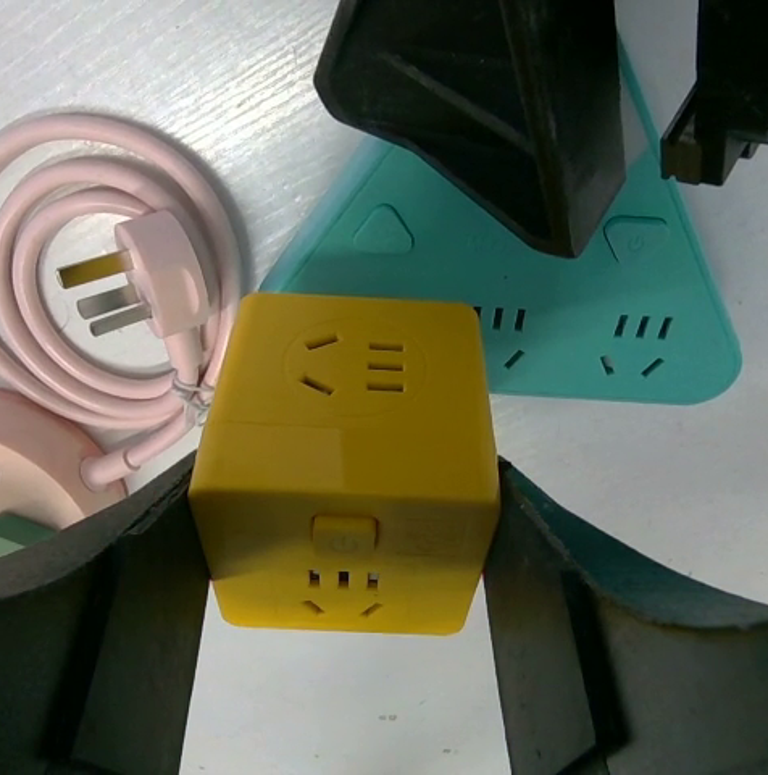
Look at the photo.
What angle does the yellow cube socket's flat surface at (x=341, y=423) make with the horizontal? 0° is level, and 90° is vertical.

72 deg

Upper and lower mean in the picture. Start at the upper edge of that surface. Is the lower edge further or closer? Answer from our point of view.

Closer

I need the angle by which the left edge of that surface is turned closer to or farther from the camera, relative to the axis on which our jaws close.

Closer to the camera by 3 deg

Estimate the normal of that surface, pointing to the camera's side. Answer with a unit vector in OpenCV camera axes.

[0.05, -0.69, -0.72]

